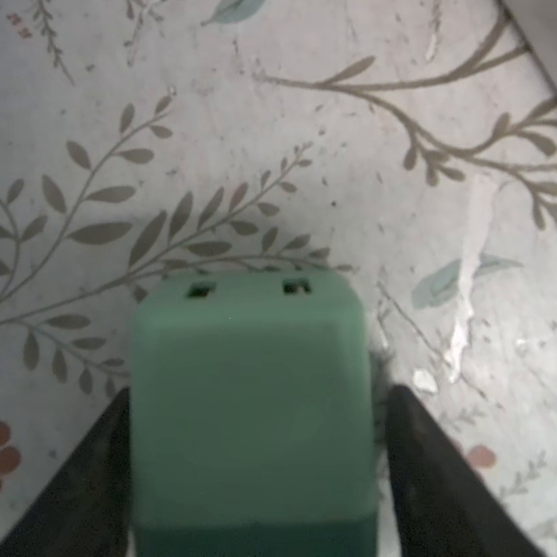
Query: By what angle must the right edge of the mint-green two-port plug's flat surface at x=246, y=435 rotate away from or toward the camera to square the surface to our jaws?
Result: turn it toward the camera by 1°
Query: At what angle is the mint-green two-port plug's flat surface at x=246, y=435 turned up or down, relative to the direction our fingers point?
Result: up by 28°
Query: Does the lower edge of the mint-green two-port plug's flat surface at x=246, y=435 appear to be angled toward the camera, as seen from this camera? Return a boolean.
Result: false
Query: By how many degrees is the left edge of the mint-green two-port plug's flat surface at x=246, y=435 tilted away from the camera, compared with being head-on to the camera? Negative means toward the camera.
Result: 0
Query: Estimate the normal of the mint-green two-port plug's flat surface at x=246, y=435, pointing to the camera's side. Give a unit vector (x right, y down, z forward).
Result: x=0.06, y=0.22, z=-0.97
